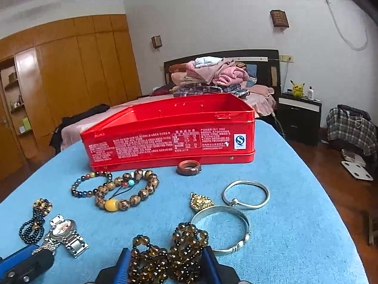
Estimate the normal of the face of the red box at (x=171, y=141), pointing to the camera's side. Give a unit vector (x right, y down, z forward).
[-0.08, 0.32, -0.94]
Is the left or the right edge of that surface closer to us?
The right edge
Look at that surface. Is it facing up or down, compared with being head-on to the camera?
Down
